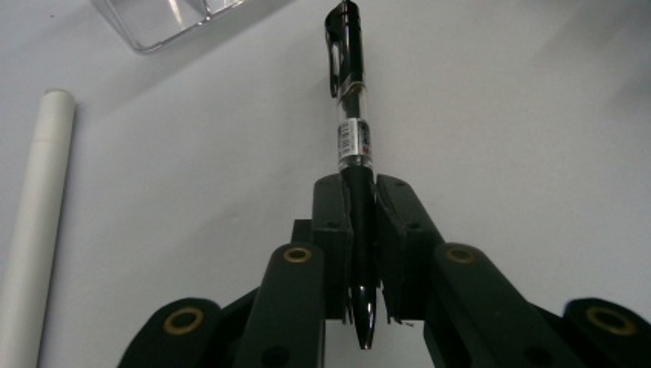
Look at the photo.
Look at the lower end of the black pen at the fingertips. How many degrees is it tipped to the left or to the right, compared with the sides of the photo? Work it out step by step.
Ends: lower [370, 348]; upper [344, 2]
Result: to the right by 4 degrees
